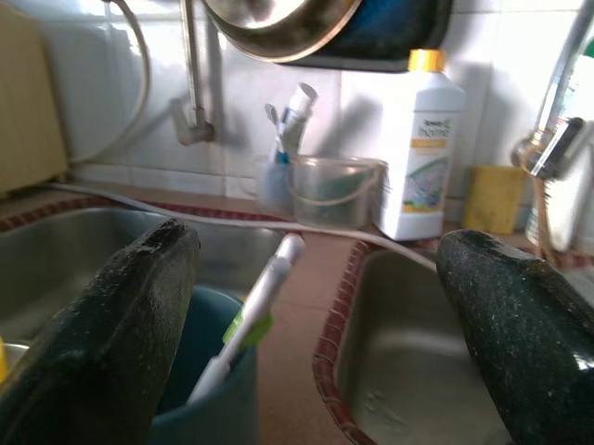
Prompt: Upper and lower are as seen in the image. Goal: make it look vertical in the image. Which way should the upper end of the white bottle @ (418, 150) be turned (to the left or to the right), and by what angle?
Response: Turn it 6 degrees left.

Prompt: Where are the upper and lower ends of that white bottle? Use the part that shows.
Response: (428, 50) and (409, 241)

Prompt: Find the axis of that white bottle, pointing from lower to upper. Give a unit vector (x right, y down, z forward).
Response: (0.01, -0.96, -0.30)

